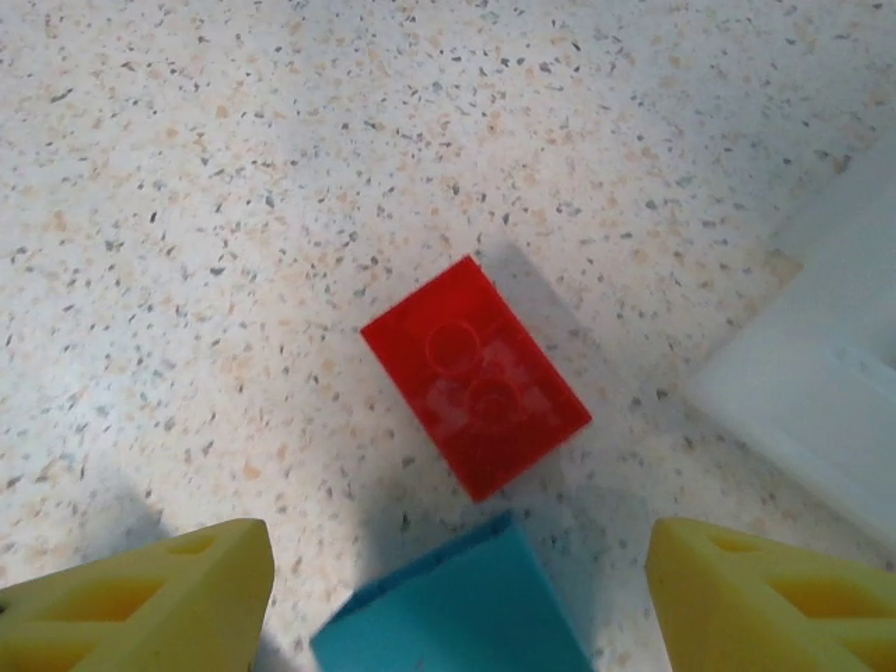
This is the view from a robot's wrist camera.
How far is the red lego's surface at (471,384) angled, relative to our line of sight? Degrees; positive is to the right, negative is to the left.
-4
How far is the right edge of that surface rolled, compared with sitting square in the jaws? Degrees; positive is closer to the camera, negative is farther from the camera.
6
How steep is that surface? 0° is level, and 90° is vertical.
1°
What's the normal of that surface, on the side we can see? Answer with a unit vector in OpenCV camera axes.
[-0.11, -0.21, -0.97]
